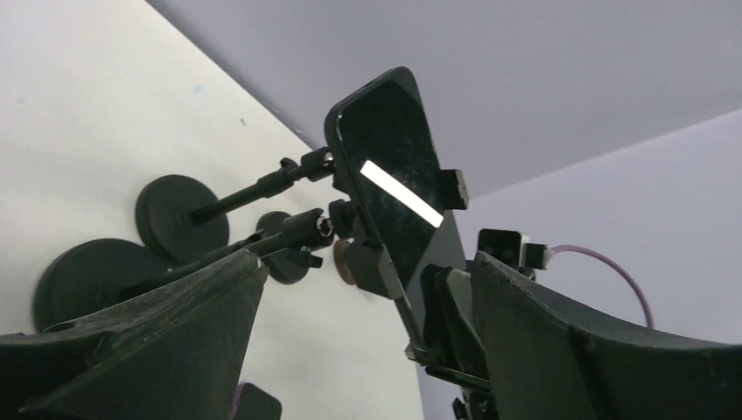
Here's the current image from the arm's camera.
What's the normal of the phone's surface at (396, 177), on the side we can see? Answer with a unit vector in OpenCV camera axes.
(0.70, 0.02, -0.72)
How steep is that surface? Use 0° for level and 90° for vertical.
31 deg
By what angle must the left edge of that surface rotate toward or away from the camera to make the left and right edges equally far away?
turn it 48 deg away from the camera
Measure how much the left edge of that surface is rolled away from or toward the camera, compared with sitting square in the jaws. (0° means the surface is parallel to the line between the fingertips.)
46 deg toward the camera
